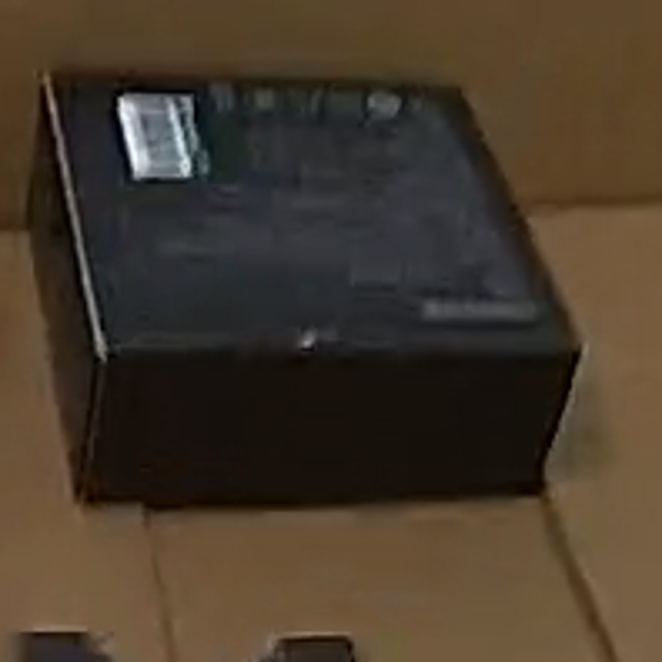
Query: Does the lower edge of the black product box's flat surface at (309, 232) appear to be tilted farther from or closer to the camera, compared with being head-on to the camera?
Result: closer
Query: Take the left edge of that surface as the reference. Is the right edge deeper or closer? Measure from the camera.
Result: deeper
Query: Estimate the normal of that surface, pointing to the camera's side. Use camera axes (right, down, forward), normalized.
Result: [0.17, -0.76, -0.63]
